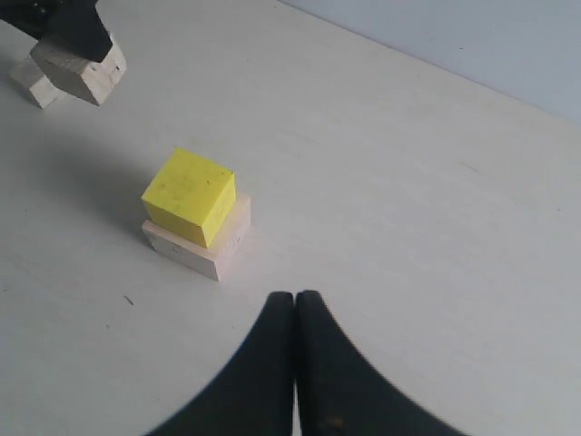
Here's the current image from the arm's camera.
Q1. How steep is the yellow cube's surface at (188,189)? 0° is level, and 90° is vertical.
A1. 1°.

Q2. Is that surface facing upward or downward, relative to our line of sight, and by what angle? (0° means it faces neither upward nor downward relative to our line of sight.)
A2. 26° up.

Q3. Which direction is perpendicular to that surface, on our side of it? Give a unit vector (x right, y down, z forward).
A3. (0.08, -0.37, -0.92)

